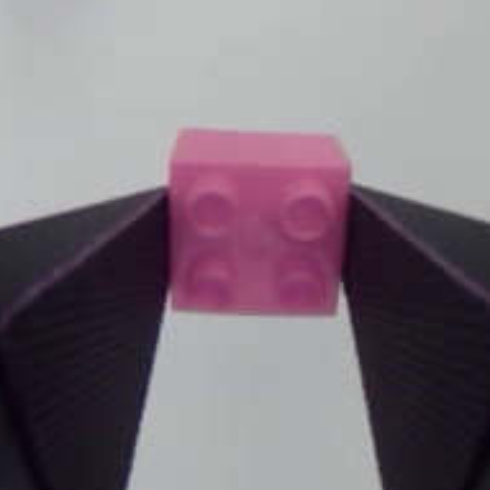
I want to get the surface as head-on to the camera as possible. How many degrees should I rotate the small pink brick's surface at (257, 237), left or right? 0 degrees
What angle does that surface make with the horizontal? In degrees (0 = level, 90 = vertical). 8 degrees
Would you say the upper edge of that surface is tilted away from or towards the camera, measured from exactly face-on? Towards
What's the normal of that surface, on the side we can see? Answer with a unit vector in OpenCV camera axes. [-0.02, 0.38, -0.92]
